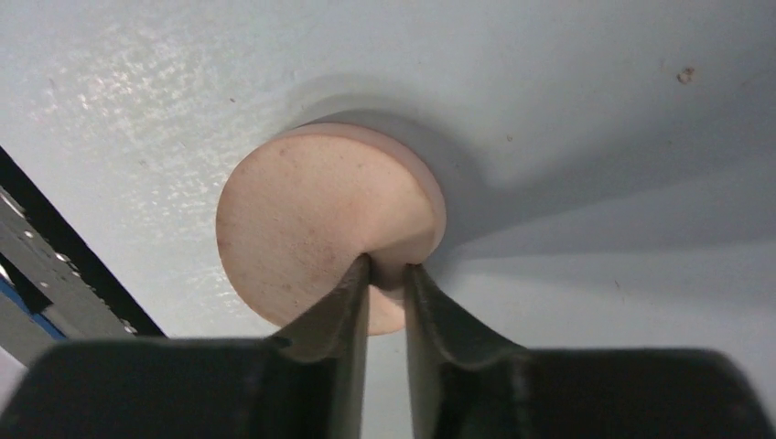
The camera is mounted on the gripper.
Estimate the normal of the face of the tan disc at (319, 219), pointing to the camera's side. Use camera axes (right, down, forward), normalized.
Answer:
(-0.16, 0.45, -0.88)
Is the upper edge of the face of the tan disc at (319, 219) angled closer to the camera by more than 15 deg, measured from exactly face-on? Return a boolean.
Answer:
True
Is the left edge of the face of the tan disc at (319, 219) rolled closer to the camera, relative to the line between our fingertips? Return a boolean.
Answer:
False
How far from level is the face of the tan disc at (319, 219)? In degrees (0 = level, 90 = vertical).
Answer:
7 deg.
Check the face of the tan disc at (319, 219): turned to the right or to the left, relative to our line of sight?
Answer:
Left.
